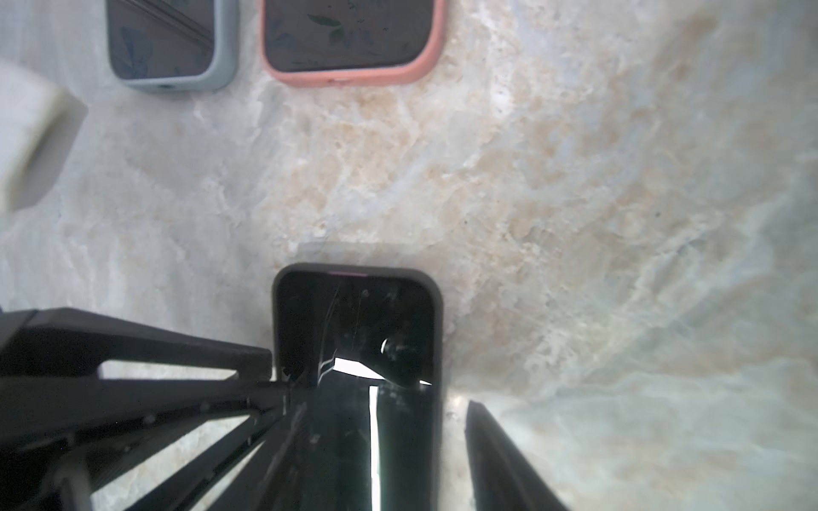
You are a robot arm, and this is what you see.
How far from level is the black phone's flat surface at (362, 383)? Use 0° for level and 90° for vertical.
2 deg
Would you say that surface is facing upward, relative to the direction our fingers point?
yes
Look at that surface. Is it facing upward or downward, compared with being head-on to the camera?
down
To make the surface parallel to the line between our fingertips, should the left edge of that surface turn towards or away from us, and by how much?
turn it 18 deg towards us
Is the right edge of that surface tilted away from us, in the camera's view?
no
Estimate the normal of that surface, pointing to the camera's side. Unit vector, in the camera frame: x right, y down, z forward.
x=-0.23, y=0.15, z=-0.96
